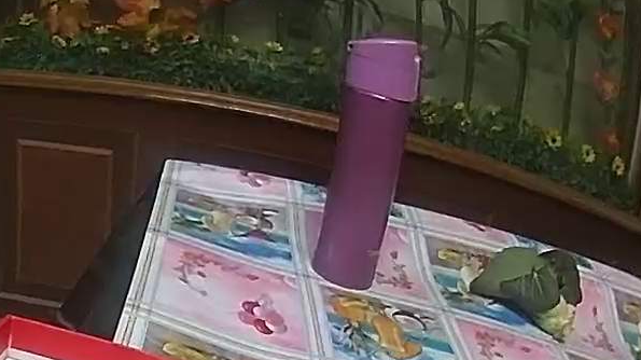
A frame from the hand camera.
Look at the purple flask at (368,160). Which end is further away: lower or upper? lower
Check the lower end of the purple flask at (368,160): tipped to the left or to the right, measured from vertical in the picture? left
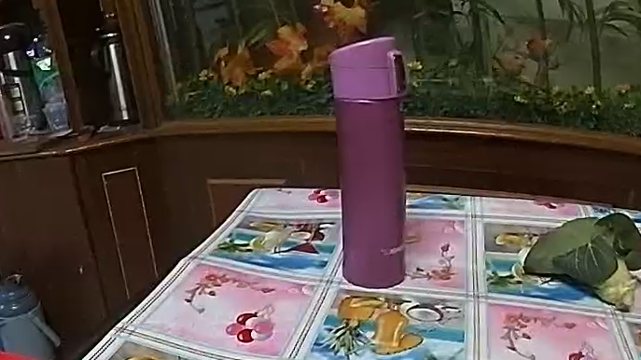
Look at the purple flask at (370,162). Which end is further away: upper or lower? lower
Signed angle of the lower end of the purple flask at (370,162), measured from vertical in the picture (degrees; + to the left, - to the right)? -1
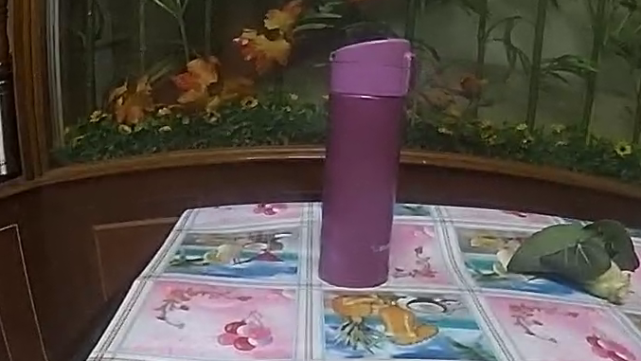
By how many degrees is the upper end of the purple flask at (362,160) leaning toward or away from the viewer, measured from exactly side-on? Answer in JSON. {"direction": "toward", "degrees": 11}
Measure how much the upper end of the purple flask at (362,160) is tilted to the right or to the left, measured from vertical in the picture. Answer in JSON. {"direction": "right", "degrees": 5}
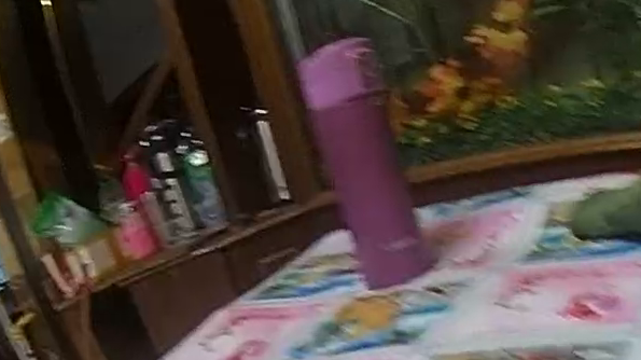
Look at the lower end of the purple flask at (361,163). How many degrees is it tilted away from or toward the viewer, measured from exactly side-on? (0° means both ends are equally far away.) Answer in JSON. {"direction": "away", "degrees": 6}
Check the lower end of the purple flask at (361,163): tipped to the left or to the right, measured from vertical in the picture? right
